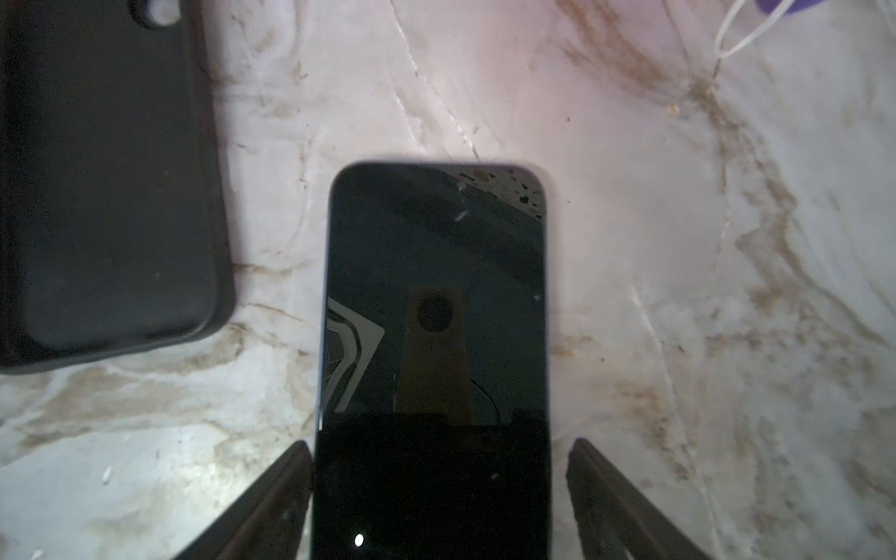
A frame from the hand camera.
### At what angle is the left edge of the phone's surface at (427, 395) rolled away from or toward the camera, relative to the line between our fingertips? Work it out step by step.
Normal (right, down, forward): x=0.05, y=-0.11, z=-0.99
Line between the fingertips: x=1.00, y=0.00, z=0.03
Result: 2 degrees toward

